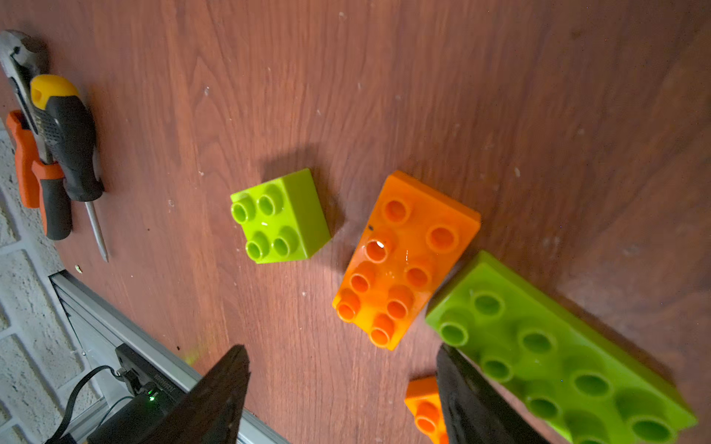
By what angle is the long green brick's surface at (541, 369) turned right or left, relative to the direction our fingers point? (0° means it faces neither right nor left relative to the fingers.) Left by 23 deg
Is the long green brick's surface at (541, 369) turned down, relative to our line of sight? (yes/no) Yes
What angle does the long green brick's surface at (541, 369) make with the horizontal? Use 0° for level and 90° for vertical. 8 deg
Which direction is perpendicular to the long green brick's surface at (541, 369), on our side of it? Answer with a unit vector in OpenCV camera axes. [-0.36, 0.24, -0.90]
